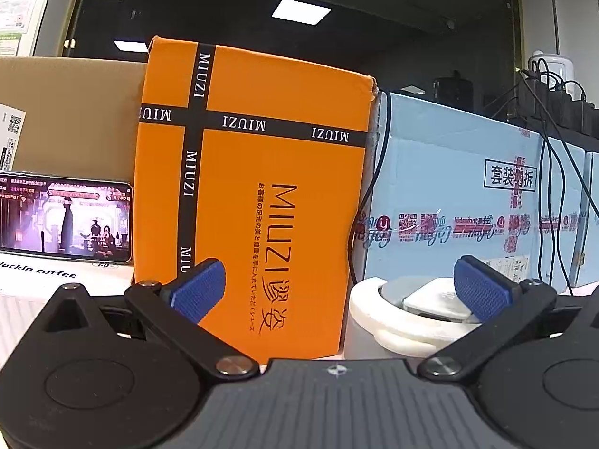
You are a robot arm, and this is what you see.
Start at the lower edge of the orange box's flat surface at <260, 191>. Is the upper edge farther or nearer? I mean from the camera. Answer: nearer
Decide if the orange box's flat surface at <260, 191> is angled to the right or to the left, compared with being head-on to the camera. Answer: right
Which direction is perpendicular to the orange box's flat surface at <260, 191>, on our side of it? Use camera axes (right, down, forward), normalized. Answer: x=0.36, y=0.24, z=-0.90
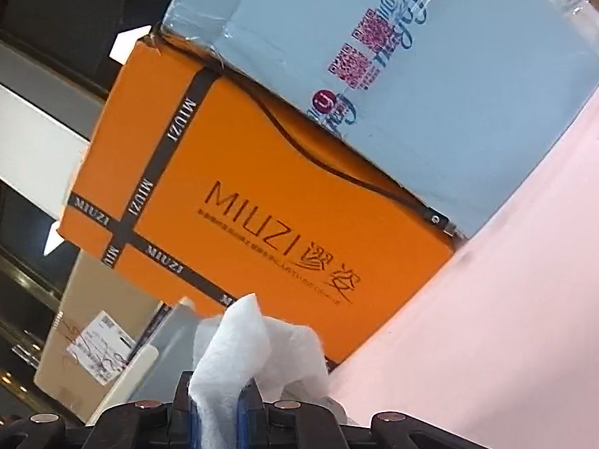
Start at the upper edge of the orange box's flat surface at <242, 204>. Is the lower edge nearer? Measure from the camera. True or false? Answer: false
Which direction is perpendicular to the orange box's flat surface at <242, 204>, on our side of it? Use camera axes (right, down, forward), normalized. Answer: x=-0.14, y=0.42, z=-0.90
